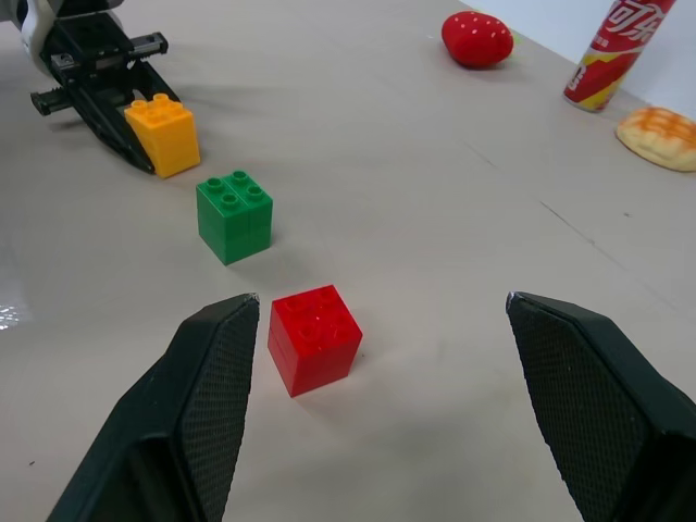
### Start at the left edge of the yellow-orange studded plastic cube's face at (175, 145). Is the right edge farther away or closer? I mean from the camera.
farther away

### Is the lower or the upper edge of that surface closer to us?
upper

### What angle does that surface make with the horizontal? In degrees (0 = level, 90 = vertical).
89°

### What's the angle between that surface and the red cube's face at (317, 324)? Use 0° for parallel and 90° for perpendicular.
90°

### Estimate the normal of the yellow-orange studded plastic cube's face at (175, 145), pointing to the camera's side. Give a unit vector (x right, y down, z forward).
x=0.71, y=0.58, z=-0.40

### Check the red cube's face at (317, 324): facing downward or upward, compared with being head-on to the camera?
up

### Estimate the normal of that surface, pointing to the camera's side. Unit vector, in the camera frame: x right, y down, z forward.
x=0.14, y=-0.67, z=-0.73

